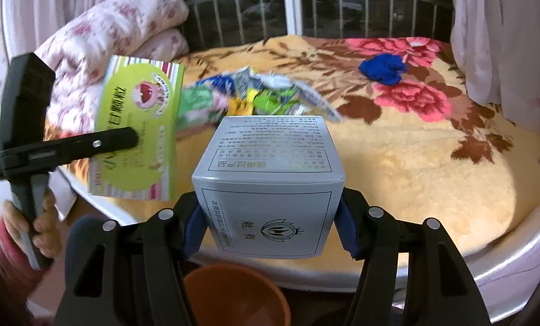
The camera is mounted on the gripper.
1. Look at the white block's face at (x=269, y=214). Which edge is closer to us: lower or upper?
Upper.
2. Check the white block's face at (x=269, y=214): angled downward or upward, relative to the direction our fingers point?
Down.
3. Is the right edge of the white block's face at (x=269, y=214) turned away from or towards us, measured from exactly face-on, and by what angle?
Towards by 2°.
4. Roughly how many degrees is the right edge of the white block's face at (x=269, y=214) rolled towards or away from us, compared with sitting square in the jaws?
Towards by 1°.
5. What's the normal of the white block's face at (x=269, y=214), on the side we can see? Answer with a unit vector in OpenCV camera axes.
x=-0.02, y=0.58, z=-0.81
